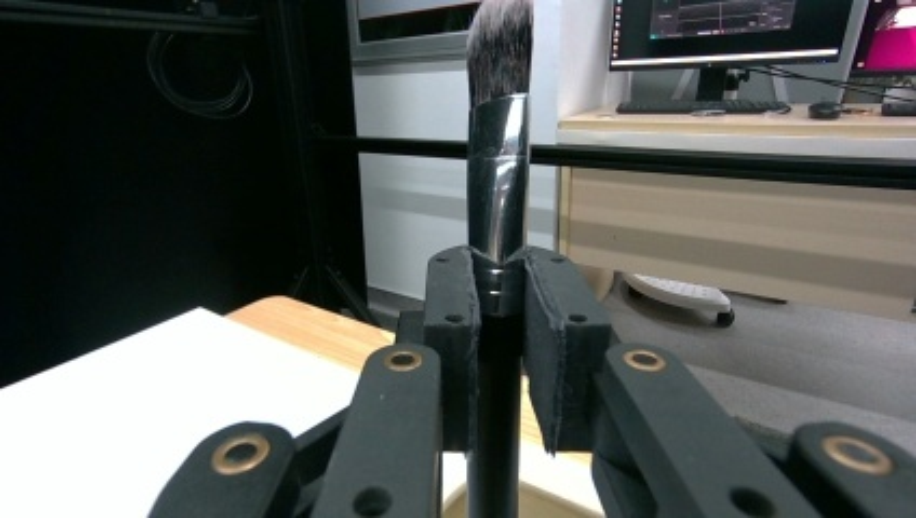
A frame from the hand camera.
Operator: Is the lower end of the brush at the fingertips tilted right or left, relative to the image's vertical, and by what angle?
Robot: 2 deg left.
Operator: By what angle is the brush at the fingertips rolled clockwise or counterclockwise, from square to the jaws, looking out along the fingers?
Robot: 1 deg clockwise.
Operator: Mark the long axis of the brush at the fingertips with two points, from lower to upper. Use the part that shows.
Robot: column 492, row 314 and column 503, row 0
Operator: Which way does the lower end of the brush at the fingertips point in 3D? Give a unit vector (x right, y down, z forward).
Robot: (-0.03, 0.99, 0.11)
